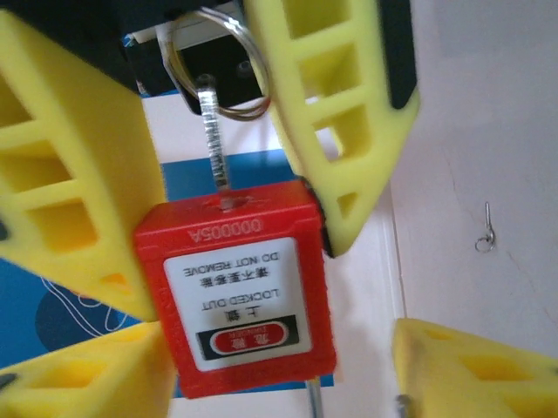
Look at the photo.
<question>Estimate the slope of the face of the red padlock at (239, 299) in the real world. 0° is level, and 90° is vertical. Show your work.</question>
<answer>Normal (right, down, forward): x=0.05, y=0.30, z=-0.95
Up: x=-0.99, y=0.11, z=0.06
Result: 86°.</answer>
